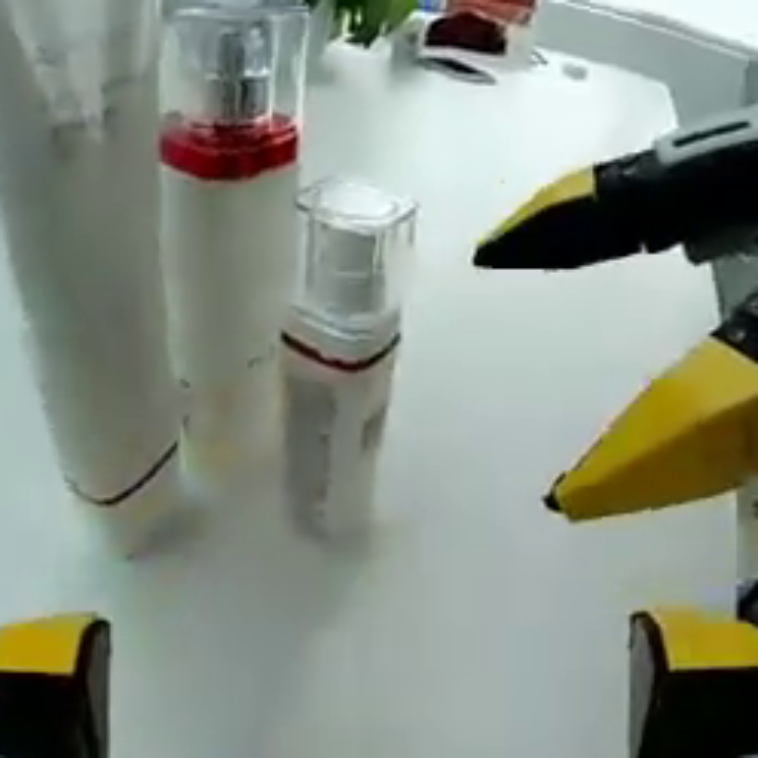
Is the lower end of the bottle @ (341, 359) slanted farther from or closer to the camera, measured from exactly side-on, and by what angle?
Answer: farther by 35°
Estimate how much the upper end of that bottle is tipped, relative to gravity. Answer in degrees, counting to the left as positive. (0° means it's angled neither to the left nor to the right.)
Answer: 0
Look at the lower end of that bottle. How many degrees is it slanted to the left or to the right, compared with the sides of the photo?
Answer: left by 8°
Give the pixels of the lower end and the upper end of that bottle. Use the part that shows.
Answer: (317, 537) and (365, 182)
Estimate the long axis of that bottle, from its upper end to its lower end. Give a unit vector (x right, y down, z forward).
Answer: [-0.14, 0.82, 0.55]
